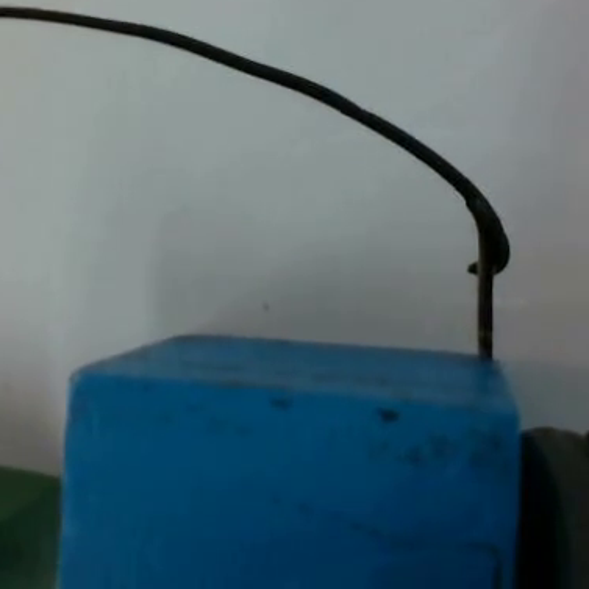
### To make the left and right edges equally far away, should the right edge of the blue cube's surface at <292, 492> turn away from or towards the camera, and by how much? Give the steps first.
Normal (right, down, forward): x=-0.13, y=0.05, z=-0.99
Result: Turn it away from the camera by 8°.

